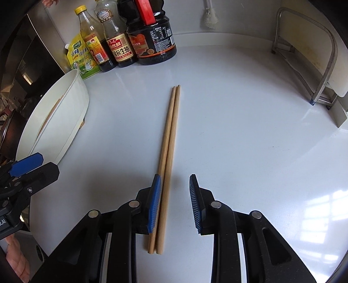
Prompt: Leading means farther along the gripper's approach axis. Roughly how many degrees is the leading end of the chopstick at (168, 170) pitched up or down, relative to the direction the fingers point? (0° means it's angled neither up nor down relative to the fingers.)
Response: 50 degrees up

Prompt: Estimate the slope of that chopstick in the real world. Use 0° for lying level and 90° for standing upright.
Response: 0 degrees

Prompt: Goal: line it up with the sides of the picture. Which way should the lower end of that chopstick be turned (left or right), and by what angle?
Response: turn it 7 degrees right

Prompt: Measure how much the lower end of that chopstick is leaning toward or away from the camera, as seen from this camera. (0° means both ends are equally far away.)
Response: 24 degrees toward

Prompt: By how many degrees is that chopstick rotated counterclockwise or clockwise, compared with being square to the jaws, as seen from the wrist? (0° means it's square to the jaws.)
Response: 7 degrees clockwise

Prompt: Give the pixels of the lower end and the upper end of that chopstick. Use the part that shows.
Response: (159, 254) and (179, 85)

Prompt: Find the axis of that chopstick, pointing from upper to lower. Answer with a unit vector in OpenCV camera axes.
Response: x=-0.10, y=0.88, z=-0.46

